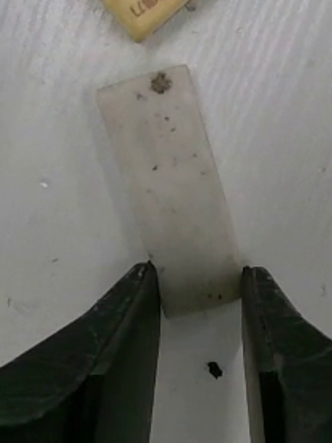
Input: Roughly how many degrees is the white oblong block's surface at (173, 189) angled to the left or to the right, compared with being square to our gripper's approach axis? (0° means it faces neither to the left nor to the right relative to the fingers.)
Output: 3 degrees right
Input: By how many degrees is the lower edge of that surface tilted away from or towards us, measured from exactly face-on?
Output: 12 degrees away
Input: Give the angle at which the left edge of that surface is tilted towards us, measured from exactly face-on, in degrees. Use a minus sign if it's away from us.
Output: -2
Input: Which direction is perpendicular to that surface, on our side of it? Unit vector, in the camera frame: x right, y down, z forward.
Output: [-0.04, 0.25, -0.97]
